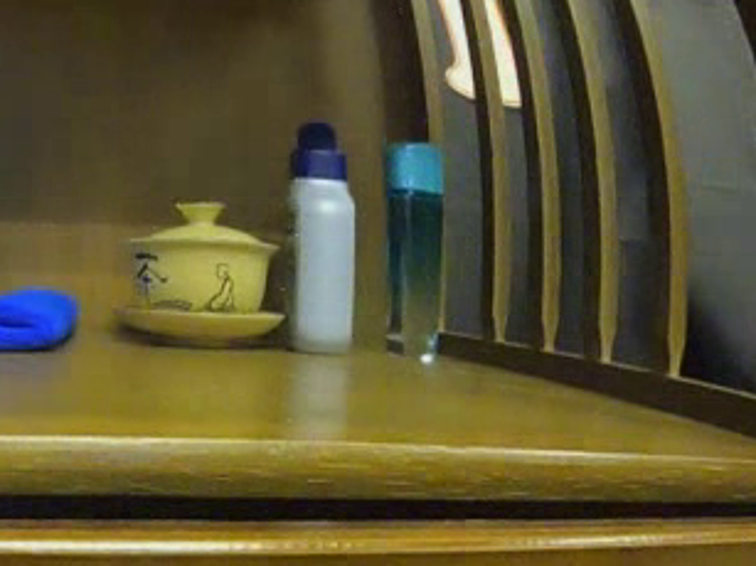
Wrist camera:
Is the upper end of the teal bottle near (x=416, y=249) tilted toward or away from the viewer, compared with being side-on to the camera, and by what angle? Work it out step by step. Ends: upper (x=412, y=140); lower (x=412, y=358)
Axis, lower to upper (right, down, forward): [0.05, -1.00, -0.06]
Result: 1° toward the viewer
